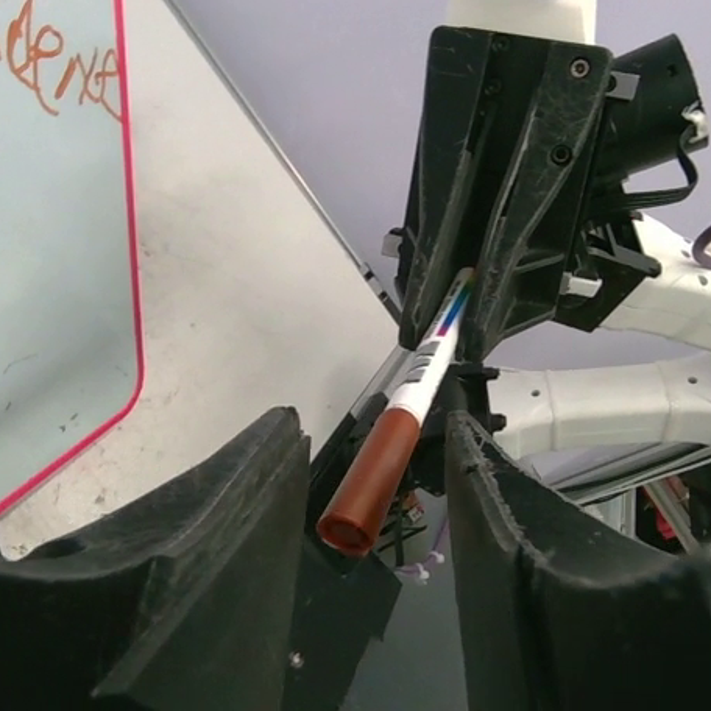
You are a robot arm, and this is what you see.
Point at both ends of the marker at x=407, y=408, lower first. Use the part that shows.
x=339, y=551 and x=473, y=270
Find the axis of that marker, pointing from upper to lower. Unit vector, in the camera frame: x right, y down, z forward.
(-0.33, 0.48, -0.82)
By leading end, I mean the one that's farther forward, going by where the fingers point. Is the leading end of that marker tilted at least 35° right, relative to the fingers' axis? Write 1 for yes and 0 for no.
0
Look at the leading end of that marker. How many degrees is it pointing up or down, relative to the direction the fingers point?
22° down
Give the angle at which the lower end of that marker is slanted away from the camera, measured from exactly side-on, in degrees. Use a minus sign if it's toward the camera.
-57
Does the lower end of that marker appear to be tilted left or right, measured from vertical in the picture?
left
